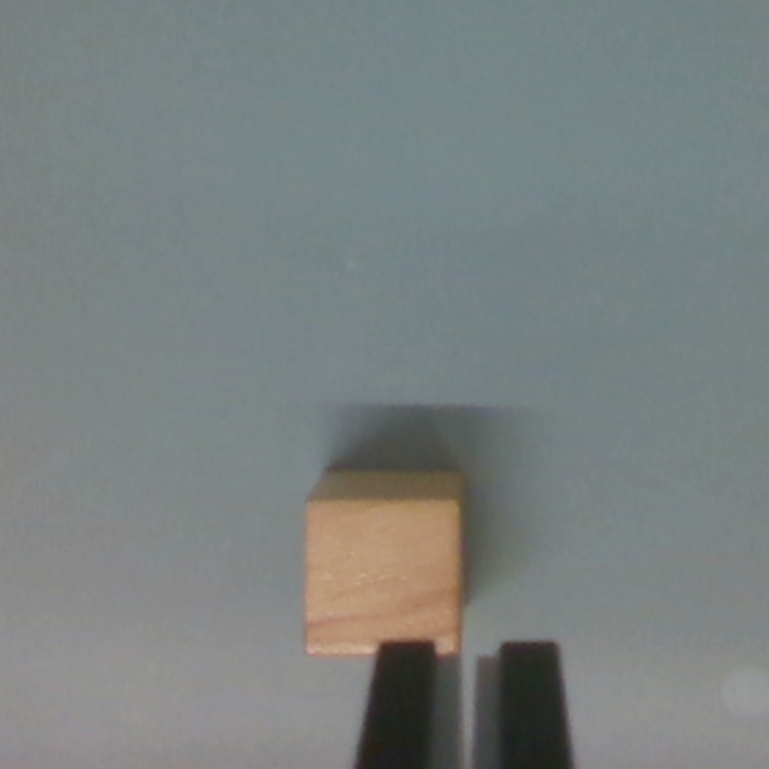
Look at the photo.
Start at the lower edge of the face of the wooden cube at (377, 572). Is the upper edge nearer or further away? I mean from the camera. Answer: Nearer.
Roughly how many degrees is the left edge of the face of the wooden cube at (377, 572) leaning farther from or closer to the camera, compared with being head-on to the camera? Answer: 4 deg farther.
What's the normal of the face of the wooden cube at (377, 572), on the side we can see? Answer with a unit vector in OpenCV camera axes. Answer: (-0.07, 0.16, -0.99)
